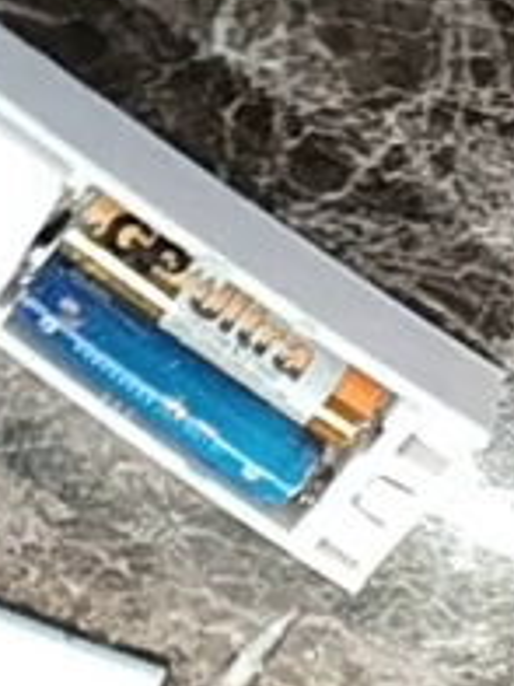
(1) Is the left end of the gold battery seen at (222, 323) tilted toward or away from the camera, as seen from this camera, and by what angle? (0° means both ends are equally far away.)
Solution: 2 degrees away from the camera.
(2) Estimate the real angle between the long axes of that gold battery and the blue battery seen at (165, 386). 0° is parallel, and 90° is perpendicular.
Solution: 2 degrees.
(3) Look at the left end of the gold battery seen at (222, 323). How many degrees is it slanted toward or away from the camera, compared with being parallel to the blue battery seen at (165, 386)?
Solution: 1 degree away from the camera.
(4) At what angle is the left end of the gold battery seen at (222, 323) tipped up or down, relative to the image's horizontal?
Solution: 35 degrees up.
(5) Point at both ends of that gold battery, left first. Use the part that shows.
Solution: (73, 214) and (373, 427)
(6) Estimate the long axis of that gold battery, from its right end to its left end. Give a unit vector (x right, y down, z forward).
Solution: [-0.81, -0.58, 0.01]
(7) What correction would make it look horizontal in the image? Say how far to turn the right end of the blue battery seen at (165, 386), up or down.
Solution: Turn it 34 degrees up.
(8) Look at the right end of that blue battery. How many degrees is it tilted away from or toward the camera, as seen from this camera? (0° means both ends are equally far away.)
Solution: 2 degrees toward the camera.
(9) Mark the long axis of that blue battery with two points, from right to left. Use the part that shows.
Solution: (310, 481) and (24, 287)
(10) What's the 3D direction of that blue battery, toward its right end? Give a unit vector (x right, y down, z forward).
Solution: [0.83, 0.56, 0.01]
